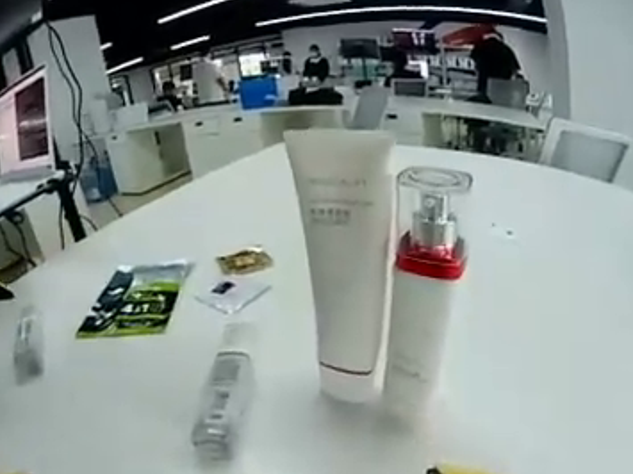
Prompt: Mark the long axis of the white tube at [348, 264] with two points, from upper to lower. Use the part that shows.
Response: [336, 128] and [348, 401]

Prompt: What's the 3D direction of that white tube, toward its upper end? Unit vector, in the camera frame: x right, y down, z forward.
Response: x=-0.08, y=-0.94, z=-0.33

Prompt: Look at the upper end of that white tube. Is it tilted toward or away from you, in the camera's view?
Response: toward

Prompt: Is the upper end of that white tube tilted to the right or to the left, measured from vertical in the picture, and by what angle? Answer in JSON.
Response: {"direction": "left", "degrees": 3}

